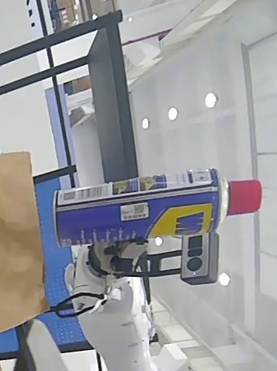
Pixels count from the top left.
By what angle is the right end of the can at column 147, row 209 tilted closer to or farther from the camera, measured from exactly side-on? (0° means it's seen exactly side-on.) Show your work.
Ends: right column 261, row 193; left column 53, row 224
Axis, left to right (right, down, forward): x=0.99, y=-0.12, z=0.05
Result: 4 degrees farther from the camera
